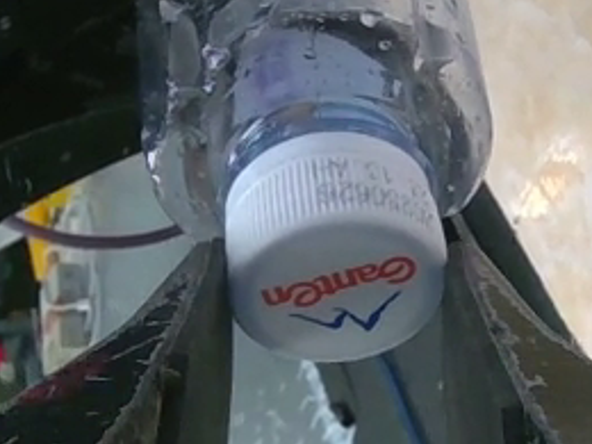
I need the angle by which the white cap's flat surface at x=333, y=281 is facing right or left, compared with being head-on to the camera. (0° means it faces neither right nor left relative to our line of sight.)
Right by 3°.

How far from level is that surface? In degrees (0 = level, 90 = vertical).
72°.

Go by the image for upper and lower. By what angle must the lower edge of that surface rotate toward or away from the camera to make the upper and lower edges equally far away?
Turn it toward the camera by 45°.

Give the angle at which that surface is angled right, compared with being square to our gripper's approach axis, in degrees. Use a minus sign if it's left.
3

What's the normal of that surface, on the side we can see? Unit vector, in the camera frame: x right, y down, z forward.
(0.00, 0.66, -0.75)

